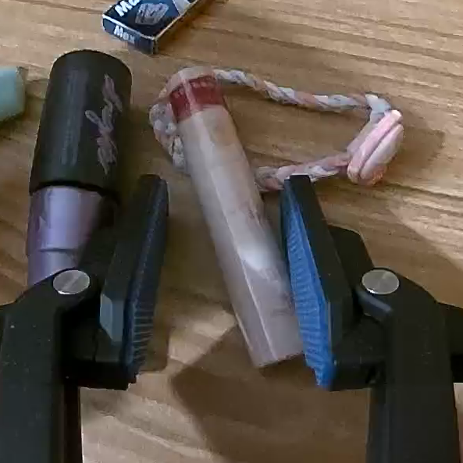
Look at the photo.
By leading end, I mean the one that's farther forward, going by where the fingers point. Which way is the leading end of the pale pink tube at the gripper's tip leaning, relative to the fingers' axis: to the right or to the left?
to the left
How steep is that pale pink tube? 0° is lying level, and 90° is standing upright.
5°
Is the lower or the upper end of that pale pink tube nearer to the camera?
the lower end
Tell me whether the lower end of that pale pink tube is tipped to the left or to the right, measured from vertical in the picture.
to the right
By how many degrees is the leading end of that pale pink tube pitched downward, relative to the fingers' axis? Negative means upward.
-38
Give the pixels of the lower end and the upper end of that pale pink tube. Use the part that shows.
column 282, row 359 and column 186, row 68
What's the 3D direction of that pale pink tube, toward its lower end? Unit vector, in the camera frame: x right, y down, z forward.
x=0.29, y=0.91, z=-0.29
